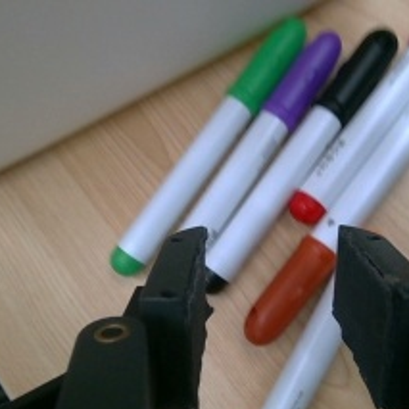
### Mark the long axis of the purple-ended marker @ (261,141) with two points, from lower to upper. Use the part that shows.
(194,236) and (336,35)

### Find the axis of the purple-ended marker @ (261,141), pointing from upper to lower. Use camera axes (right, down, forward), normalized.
x=-0.58, y=0.81, z=-0.05

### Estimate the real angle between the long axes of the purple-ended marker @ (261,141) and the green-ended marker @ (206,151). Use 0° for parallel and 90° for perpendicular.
1°

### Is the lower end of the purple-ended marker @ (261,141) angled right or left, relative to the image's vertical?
left

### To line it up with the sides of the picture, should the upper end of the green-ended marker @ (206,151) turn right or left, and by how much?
turn it left by 36°

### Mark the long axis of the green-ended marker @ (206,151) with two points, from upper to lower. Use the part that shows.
(301,21) and (118,272)

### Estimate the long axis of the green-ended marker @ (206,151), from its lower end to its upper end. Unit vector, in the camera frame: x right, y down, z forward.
x=0.59, y=-0.81, z=0.05

